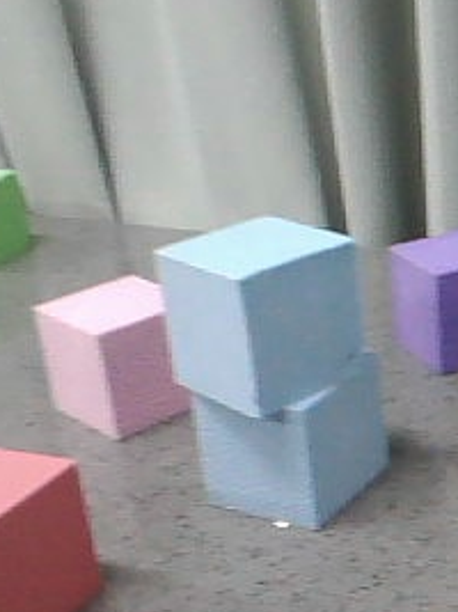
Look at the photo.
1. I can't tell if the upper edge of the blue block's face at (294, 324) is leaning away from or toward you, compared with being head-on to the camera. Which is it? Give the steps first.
Normal (right, down, forward): x=0.60, y=0.22, z=-0.77
Result: Toward me
